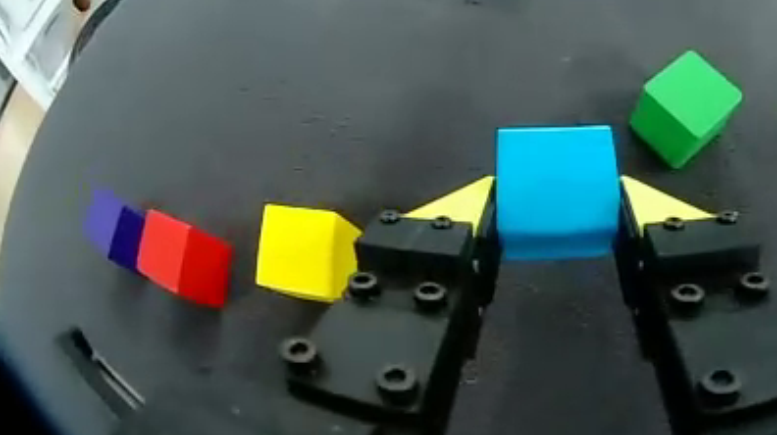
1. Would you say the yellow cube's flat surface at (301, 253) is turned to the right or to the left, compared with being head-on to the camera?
Left
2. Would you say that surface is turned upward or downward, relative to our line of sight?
Up
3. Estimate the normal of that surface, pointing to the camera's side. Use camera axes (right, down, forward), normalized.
(-0.28, -0.31, -0.91)
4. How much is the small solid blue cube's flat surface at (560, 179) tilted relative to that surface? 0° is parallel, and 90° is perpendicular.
10 degrees
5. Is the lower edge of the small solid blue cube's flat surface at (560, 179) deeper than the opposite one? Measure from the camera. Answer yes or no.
No
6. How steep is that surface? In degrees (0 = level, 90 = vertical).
12 degrees
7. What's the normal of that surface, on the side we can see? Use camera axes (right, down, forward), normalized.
(-0.30, -0.47, -0.83)
